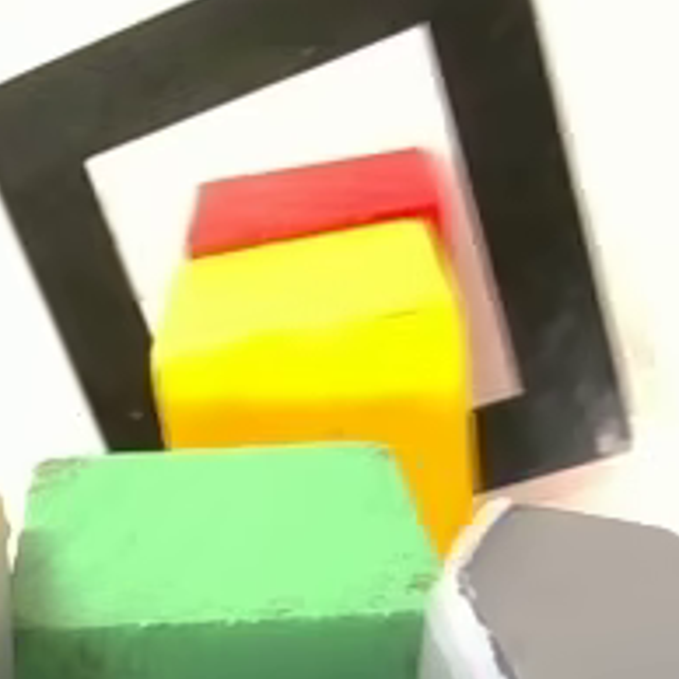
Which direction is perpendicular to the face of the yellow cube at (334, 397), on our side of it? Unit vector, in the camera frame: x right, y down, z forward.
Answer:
x=0.06, y=0.31, z=-0.95
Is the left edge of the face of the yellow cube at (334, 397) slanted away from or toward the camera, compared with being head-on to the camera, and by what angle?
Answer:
Toward by 4 deg
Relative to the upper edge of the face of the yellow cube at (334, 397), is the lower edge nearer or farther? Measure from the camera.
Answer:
Farther
